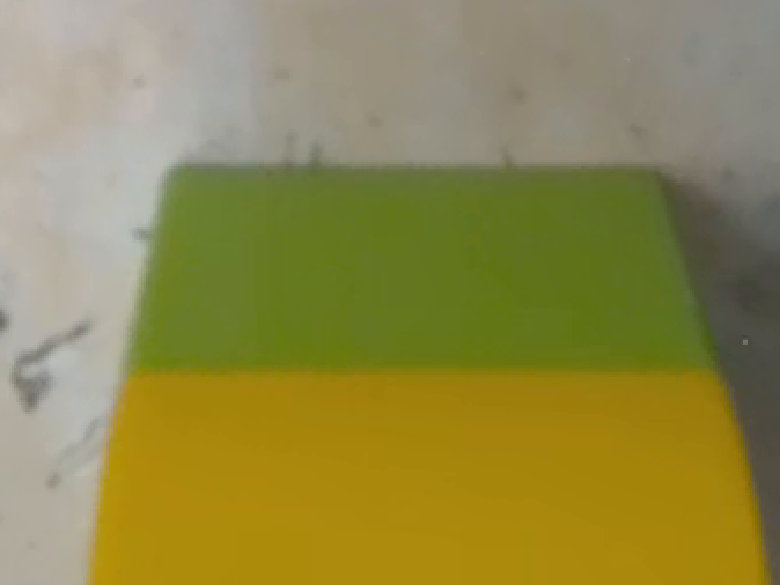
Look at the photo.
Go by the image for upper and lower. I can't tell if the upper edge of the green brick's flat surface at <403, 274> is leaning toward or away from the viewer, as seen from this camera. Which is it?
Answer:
Away.
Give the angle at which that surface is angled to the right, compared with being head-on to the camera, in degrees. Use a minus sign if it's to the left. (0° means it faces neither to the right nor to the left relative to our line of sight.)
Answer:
0
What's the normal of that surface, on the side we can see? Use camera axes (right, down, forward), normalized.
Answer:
x=-0.01, y=-0.66, z=-0.75
